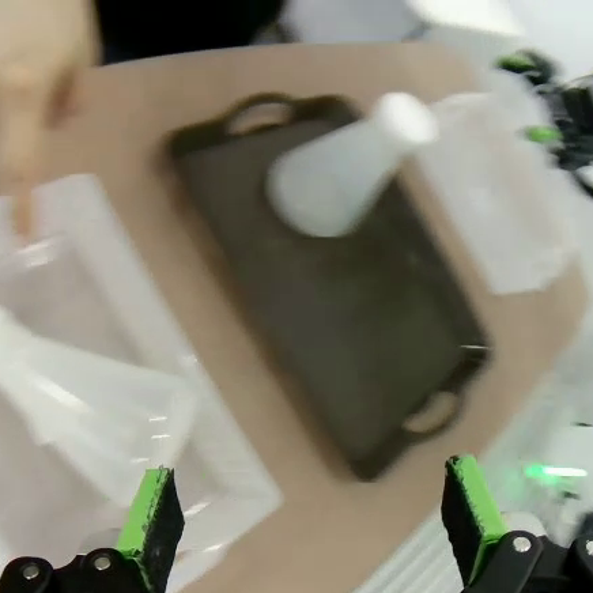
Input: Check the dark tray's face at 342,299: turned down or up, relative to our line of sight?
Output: up
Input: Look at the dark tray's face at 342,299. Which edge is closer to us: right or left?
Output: left
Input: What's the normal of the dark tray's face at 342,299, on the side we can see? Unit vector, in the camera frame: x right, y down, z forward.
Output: x=0.53, y=-0.28, z=-0.80
